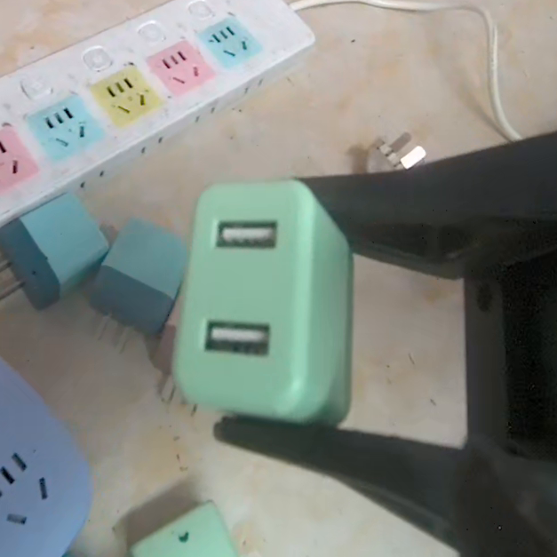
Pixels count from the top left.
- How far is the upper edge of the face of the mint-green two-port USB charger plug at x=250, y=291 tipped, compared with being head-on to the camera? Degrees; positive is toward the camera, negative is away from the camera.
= -11
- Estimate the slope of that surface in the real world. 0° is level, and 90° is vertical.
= 36 deg.
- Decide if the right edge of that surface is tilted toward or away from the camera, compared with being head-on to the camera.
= Toward the camera.
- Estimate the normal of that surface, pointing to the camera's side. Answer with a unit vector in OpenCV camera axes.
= x=-0.30, y=-0.20, z=-0.93
